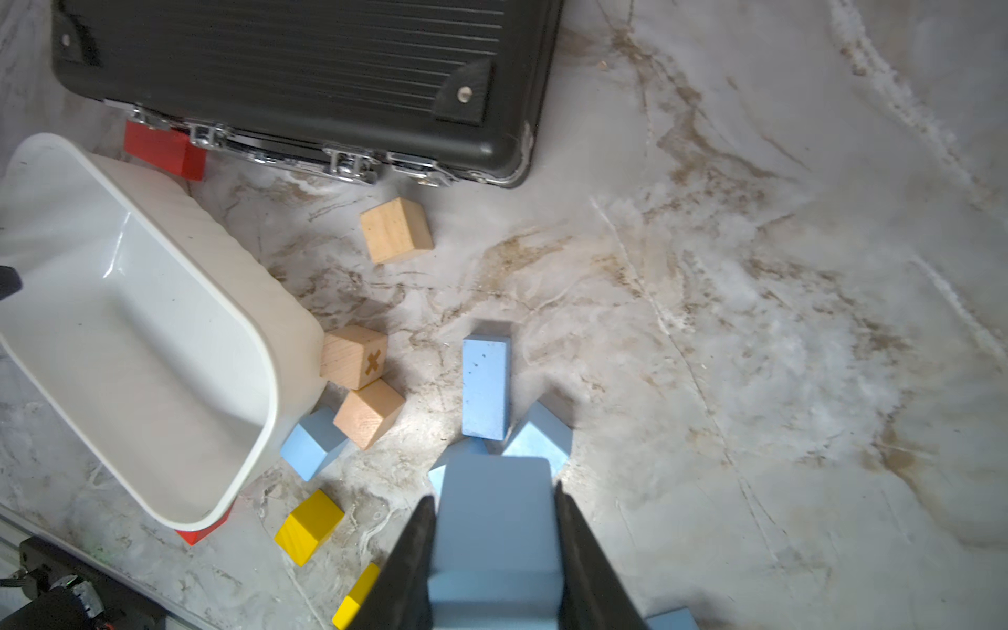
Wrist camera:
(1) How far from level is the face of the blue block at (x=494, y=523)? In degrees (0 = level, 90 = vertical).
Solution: 73 degrees
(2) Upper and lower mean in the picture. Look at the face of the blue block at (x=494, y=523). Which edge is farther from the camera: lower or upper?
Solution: Upper
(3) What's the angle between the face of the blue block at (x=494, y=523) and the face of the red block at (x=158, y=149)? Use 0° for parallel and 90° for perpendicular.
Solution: 76 degrees
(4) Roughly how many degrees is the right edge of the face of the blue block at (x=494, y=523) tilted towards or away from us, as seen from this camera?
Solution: Away by 2 degrees
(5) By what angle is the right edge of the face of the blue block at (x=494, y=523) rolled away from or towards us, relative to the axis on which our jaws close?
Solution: Away by 1 degree
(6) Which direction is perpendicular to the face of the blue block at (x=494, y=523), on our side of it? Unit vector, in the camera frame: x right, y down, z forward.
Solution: x=0.04, y=-0.89, z=-0.45
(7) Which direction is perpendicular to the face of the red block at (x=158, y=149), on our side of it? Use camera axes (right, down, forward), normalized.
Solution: x=-0.21, y=0.20, z=-0.96
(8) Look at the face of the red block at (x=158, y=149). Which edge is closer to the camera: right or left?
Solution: Right
